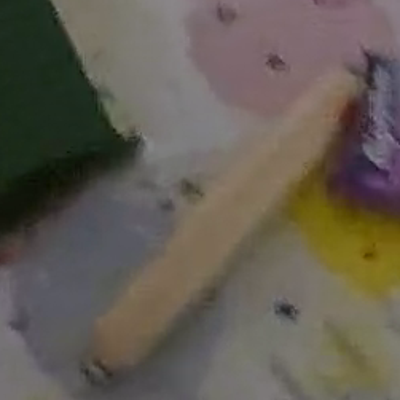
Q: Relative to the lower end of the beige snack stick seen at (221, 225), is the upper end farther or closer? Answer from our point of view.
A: farther
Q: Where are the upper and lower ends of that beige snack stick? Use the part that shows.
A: (355, 74) and (92, 379)
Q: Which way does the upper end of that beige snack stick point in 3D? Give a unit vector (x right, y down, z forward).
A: x=0.60, y=-0.66, z=0.46
